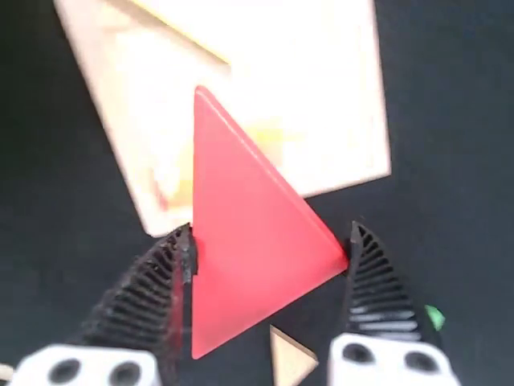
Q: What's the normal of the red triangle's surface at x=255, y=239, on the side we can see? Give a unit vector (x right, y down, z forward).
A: [-0.15, 0.38, -0.91]
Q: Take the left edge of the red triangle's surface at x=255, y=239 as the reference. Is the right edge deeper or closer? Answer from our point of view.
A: closer
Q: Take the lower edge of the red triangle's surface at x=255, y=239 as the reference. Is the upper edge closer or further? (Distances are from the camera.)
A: closer
